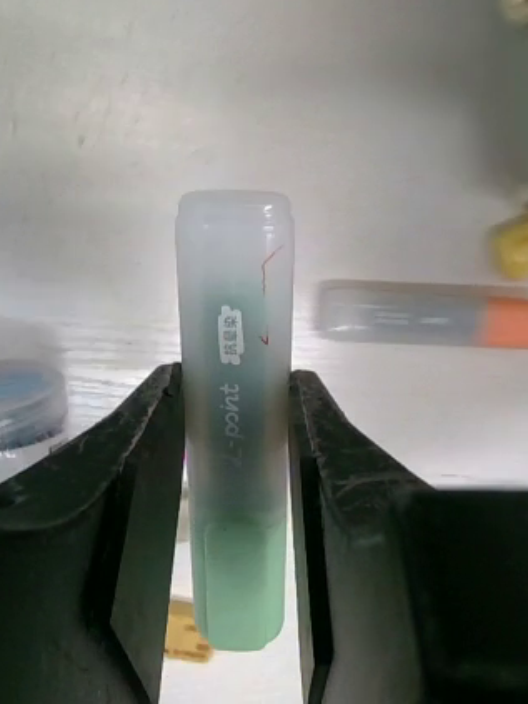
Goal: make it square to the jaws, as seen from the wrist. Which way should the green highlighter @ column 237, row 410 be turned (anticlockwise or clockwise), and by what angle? 0°
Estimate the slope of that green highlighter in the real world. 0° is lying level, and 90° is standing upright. 7°
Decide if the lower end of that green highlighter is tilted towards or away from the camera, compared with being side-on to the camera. away from the camera
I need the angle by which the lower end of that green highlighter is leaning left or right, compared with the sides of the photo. right by 1°
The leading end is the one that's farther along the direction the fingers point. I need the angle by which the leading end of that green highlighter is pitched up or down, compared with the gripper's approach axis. up by 59°
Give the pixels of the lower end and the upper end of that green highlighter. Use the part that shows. column 240, row 651 and column 233, row 190
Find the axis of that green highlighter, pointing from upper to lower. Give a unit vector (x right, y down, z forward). [0.00, 0.92, 0.40]
